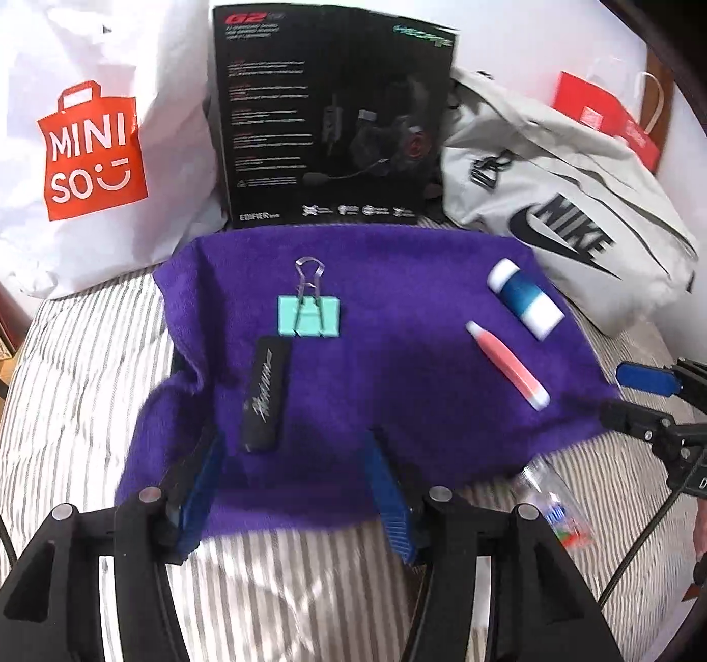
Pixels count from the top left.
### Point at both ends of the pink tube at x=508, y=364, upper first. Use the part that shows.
x=467, y=323 and x=545, y=407

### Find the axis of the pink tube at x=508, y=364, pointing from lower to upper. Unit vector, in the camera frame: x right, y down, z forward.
x=-0.64, y=-0.66, z=0.40

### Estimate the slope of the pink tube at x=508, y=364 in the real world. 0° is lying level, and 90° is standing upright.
0 degrees

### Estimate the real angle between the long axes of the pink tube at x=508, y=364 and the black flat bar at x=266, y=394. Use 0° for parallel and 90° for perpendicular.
38 degrees

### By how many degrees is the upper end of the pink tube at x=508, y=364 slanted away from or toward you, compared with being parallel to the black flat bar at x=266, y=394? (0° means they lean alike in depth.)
Toward by 28 degrees

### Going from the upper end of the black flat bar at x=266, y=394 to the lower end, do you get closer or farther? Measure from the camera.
Closer

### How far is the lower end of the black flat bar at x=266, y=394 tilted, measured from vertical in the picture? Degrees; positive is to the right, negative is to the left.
-8

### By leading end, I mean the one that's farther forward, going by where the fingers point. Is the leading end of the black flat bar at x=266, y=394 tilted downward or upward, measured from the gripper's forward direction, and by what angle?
Up by 41 degrees

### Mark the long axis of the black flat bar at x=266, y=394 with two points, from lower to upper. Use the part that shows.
x=258, y=454 and x=274, y=334

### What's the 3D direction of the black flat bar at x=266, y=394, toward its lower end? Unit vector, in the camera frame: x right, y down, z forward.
x=0.03, y=0.78, z=-0.62

